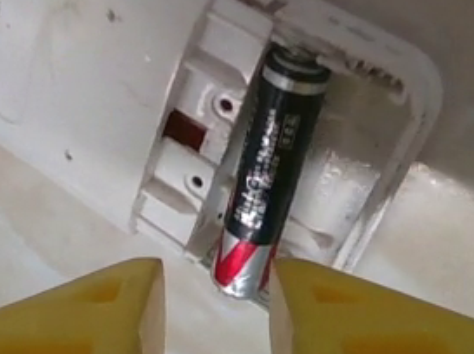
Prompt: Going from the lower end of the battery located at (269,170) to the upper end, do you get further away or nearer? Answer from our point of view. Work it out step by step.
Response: Ends: upper (304,52); lower (231,295)
Axis, lower to upper (right, down, forward): [0.23, -0.81, -0.55]
Result: nearer

